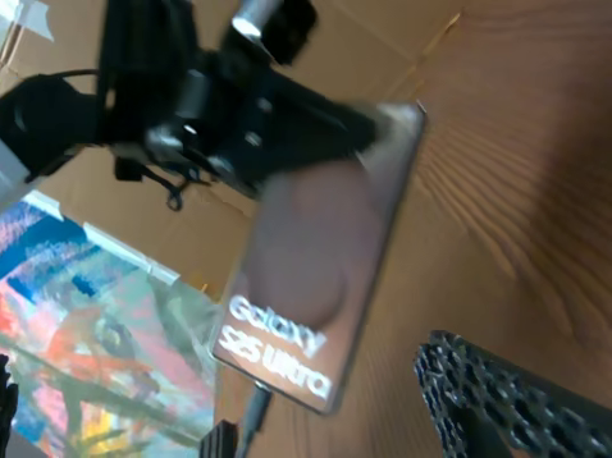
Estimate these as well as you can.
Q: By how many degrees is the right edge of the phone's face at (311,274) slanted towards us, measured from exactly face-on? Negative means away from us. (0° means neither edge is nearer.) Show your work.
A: Normal (right, down, forward): [-0.29, -0.20, -0.94]
Result: 16
